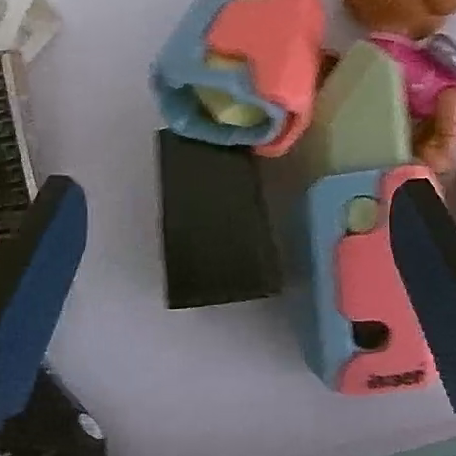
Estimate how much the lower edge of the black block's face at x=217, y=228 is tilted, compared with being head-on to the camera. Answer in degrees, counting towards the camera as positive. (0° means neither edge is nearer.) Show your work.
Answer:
Normal (right, down, forward): [-0.11, -0.10, -0.99]
Result: 6
